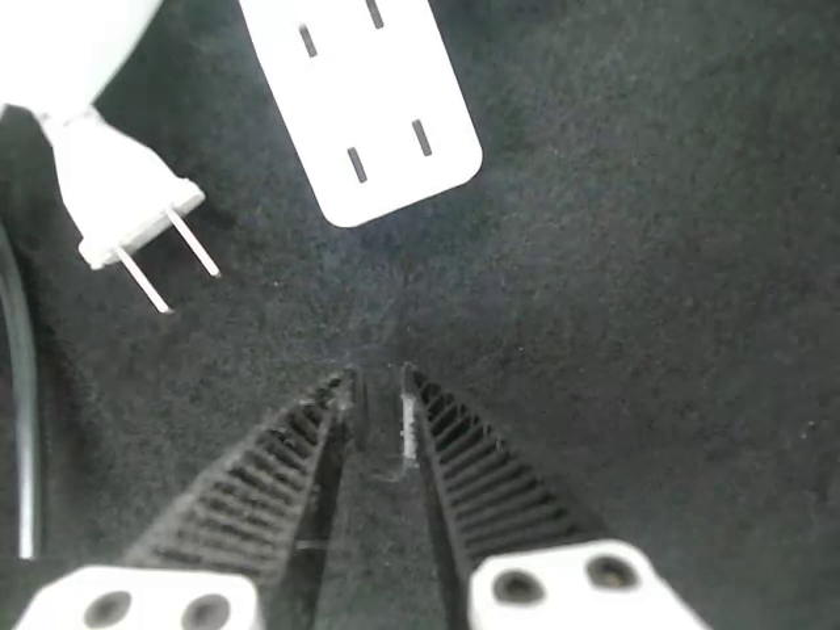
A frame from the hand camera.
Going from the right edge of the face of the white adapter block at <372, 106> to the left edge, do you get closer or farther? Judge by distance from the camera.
Farther
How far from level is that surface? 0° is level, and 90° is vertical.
10°
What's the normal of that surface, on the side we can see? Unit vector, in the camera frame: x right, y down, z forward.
[-0.10, 0.37, -0.92]
